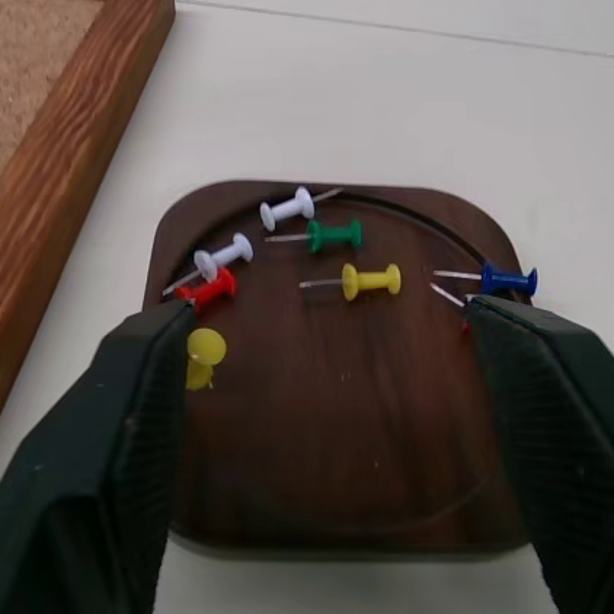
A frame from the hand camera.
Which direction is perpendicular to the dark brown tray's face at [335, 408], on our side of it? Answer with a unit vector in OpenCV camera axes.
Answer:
x=0.15, y=-0.52, z=-0.84
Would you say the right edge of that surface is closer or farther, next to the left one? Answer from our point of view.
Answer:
farther
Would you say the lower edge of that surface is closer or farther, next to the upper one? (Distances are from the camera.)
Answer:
closer
